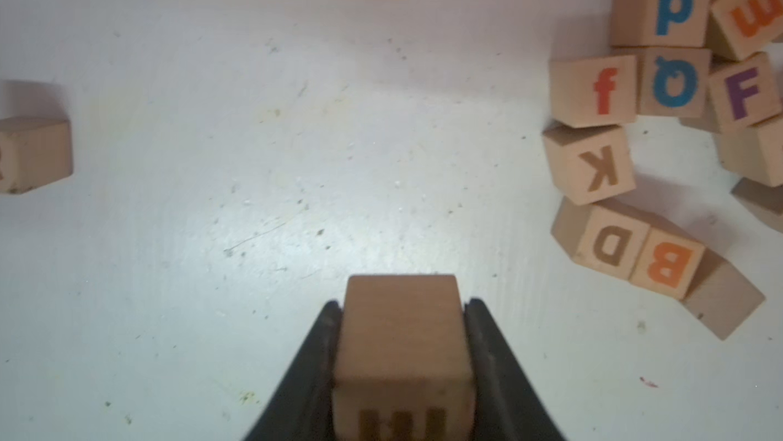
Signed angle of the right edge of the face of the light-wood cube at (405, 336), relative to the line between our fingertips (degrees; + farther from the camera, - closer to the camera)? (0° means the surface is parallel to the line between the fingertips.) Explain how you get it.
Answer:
Normal (right, down, forward): (-0.05, -0.81, -0.58)
Line between the fingertips: (1.00, 0.02, -0.05)
Result: -2
